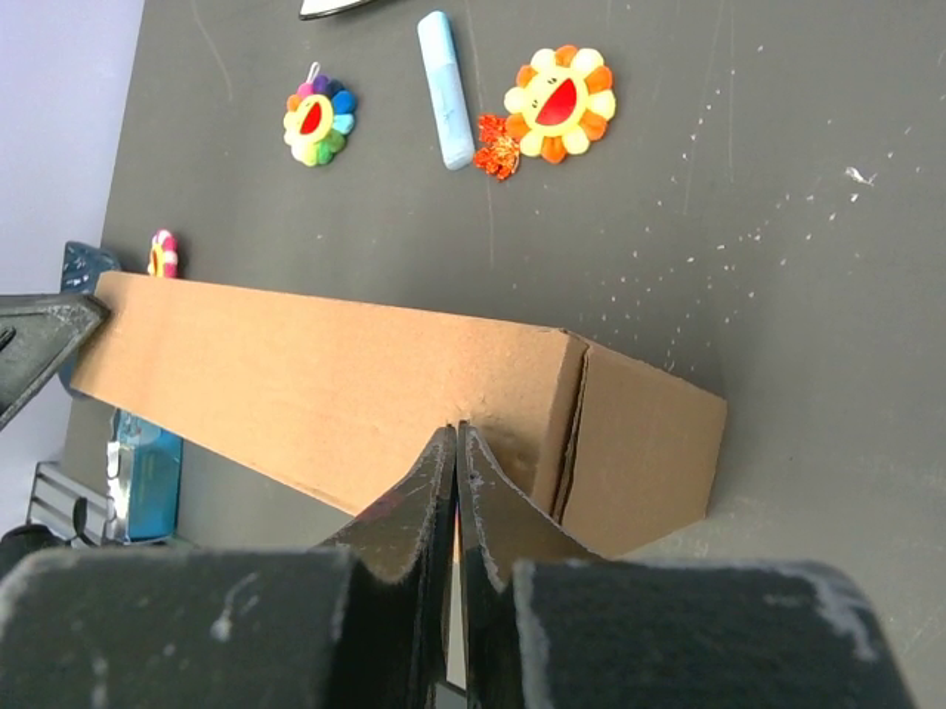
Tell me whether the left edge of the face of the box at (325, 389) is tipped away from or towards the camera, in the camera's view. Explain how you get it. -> Normal (right, down, forward): [-0.54, -0.22, -0.81]
Result: away from the camera
